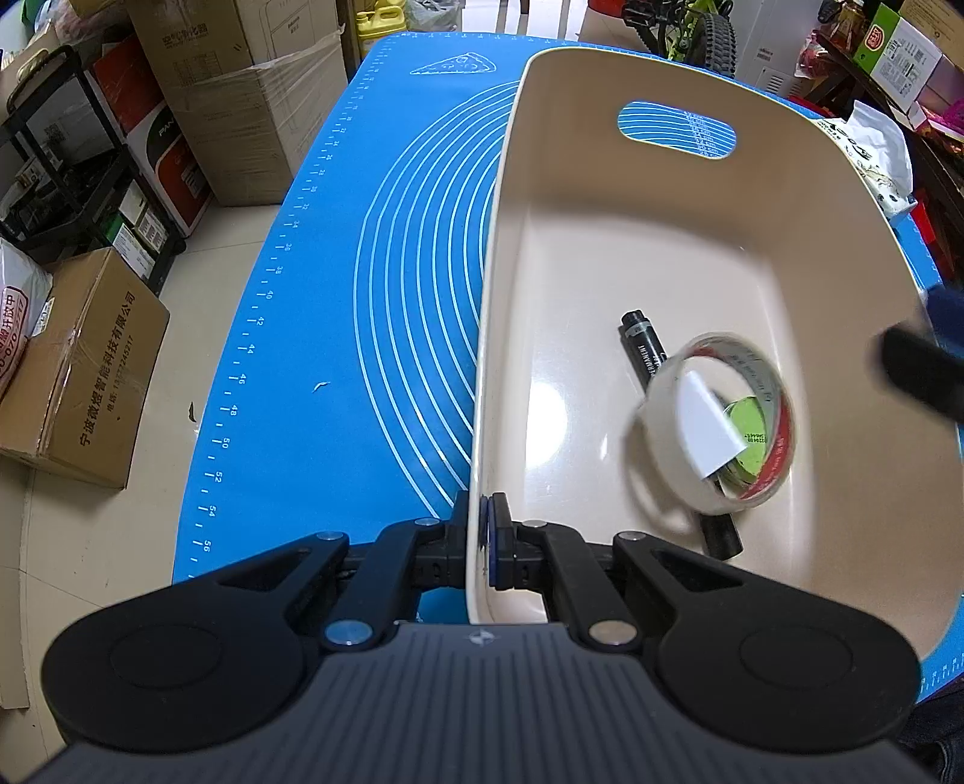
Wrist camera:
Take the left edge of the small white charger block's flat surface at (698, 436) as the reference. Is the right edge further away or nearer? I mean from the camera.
Nearer.

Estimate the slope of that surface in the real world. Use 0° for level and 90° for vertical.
45 degrees.

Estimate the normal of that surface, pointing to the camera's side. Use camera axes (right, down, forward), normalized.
(-0.69, -0.11, -0.72)

